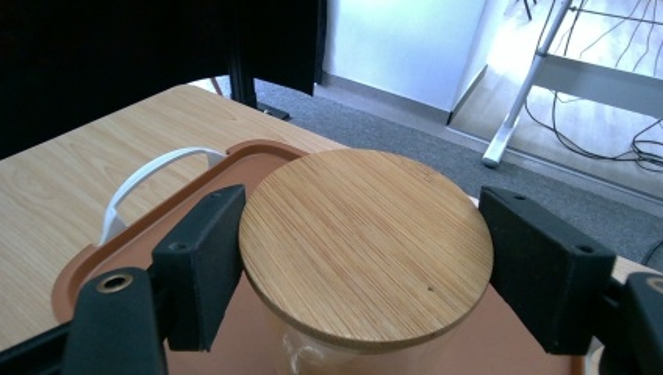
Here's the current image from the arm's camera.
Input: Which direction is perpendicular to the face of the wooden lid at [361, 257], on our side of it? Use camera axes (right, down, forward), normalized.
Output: (0.01, -0.75, -0.66)
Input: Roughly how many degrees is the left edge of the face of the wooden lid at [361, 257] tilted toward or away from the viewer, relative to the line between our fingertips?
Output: 0 degrees.
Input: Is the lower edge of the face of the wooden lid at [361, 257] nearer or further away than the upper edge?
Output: Nearer.
